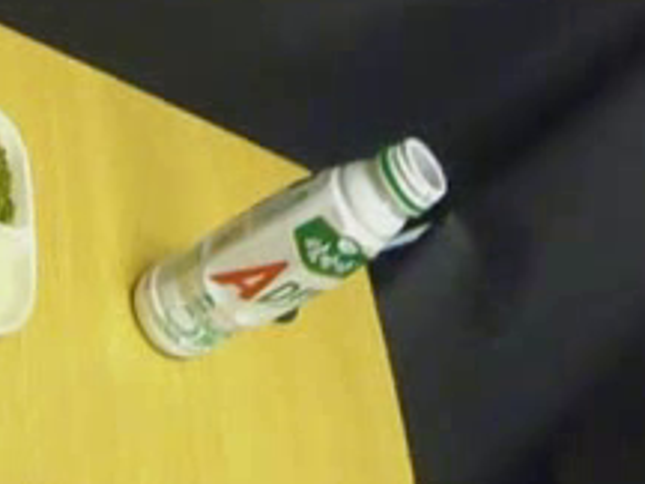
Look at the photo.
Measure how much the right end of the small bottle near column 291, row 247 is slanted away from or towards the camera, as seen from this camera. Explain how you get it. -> Ends: right column 436, row 161; left column 142, row 329
Axis, left to right (right, down, forward): [0.79, -0.50, -0.35]
Result: 23° towards
